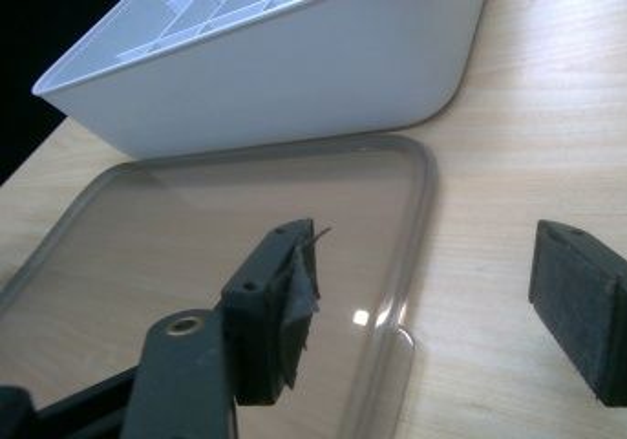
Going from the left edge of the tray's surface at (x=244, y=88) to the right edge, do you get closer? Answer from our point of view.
Yes.

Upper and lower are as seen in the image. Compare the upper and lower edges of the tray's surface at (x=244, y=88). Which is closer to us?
The upper edge.

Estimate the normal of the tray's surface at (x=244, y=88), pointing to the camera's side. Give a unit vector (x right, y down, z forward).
[-0.30, 0.87, -0.38]

